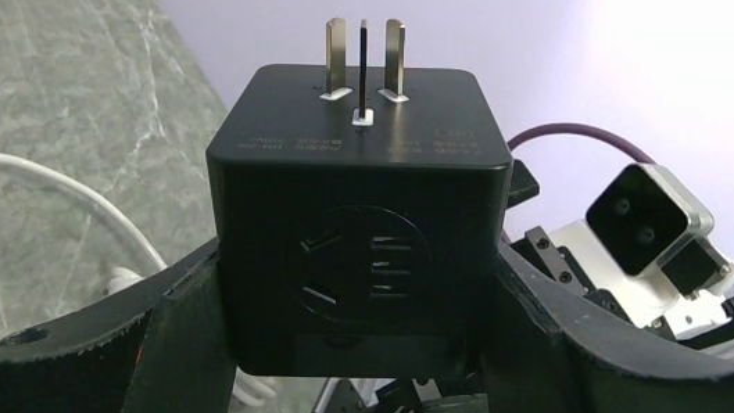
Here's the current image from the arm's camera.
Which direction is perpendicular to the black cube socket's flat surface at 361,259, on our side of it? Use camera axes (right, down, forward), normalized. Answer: [-0.04, 0.50, -0.87]
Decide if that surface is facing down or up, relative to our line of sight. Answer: Down
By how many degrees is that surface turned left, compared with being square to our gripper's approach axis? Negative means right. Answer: 0
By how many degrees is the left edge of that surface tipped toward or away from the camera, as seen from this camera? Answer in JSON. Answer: {"direction": "away", "degrees": 4}
